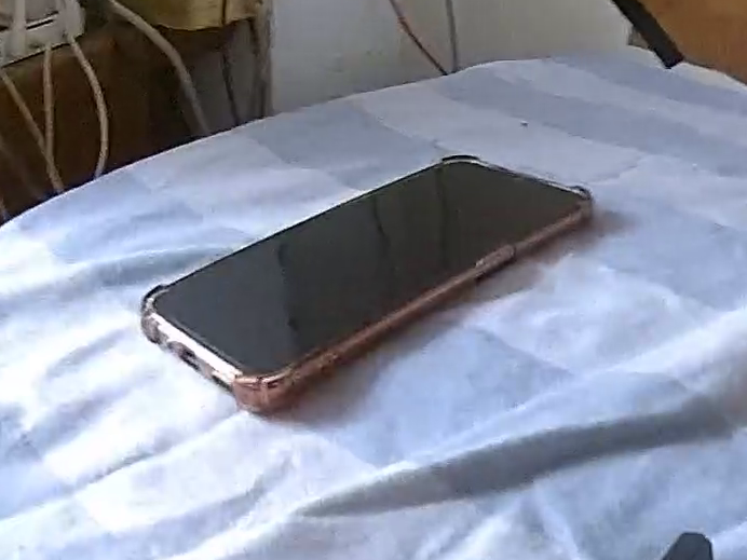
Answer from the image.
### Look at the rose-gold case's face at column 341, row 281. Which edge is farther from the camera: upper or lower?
Upper

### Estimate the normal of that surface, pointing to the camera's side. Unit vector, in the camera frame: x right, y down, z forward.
(-0.08, -0.88, -0.47)

